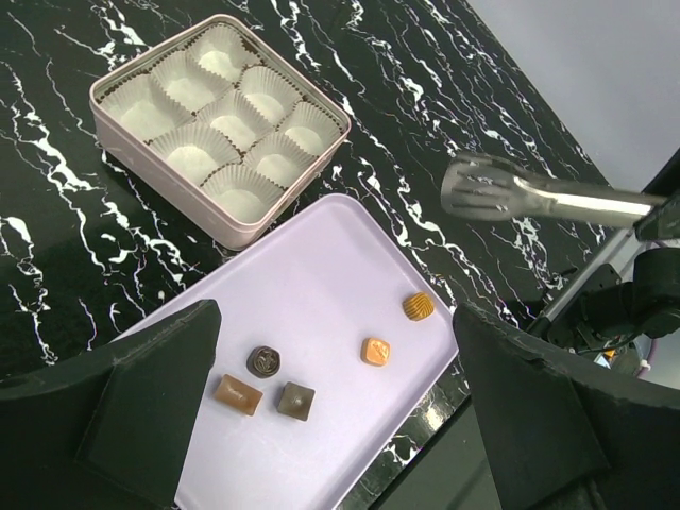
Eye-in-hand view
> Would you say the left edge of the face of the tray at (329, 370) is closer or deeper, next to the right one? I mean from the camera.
closer
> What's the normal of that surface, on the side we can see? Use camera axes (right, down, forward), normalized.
[0.39, -0.35, -0.85]
